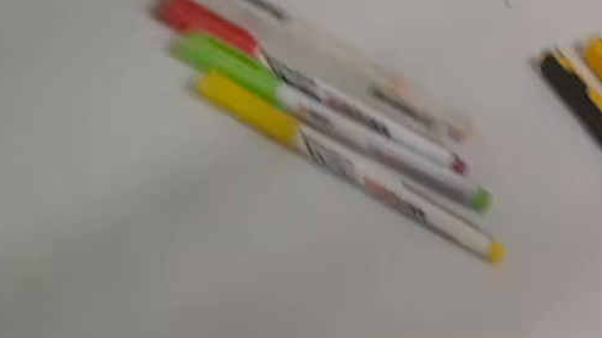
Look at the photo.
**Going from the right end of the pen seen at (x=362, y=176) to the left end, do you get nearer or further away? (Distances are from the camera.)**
further away

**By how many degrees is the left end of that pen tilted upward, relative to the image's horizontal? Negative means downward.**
30

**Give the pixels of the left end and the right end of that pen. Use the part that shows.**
(x=196, y=78) and (x=502, y=258)

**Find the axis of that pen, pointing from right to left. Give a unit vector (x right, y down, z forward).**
x=-0.86, y=-0.47, z=0.20

